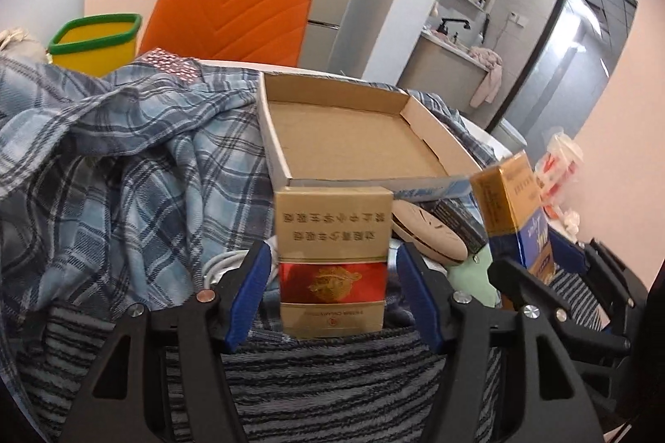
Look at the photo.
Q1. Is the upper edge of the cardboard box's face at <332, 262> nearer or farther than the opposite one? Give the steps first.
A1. Normal (right, down, forward): [0.09, 0.27, -0.96]
Result: nearer

